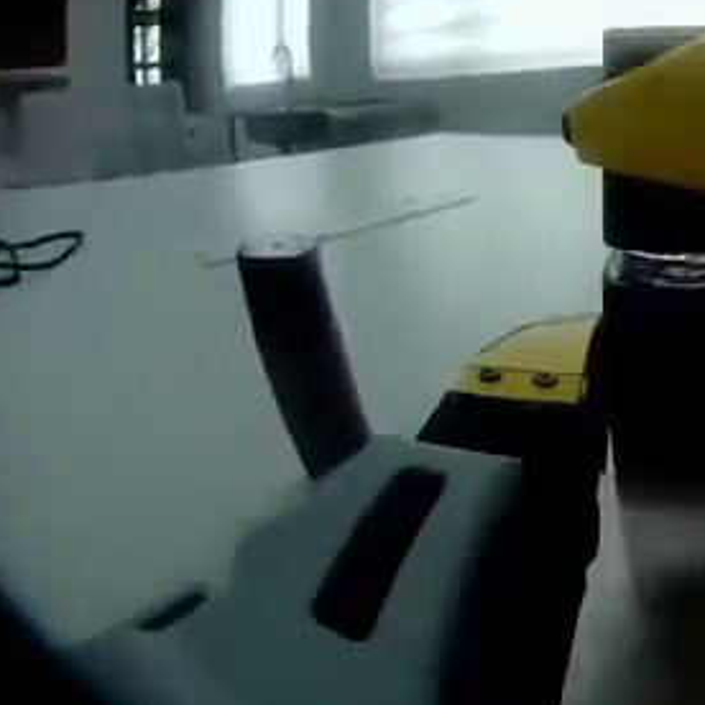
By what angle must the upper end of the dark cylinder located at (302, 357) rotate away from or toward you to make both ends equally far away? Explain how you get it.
Ends: upper (273, 238); lower (345, 472)
Axis, lower to upper (right, down, forward): (-0.21, -0.90, -0.39)
Result: Turn it 24 degrees away from me
